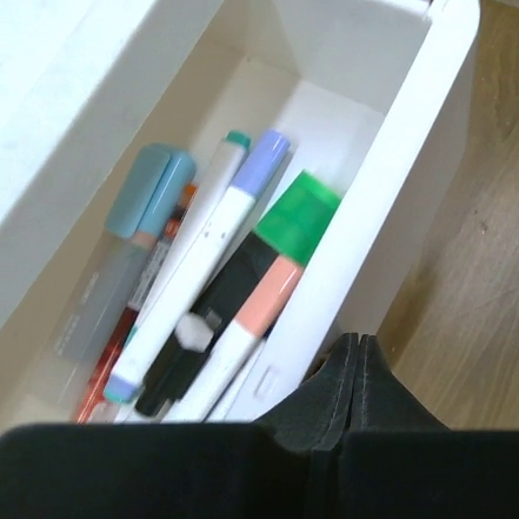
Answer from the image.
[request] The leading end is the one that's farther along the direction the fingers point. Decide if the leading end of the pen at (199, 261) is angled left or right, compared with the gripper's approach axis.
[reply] Right.
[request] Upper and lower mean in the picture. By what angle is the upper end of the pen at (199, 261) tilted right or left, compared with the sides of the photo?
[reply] 33 degrees right.
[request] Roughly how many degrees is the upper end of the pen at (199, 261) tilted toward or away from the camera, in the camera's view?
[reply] 0 degrees.
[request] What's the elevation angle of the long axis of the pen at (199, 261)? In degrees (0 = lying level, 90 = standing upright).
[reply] 2 degrees.
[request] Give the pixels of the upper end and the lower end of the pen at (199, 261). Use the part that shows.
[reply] (281, 134) and (111, 400)
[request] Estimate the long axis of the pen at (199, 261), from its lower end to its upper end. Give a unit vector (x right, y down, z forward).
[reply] x=0.52, y=-0.85, z=0.07
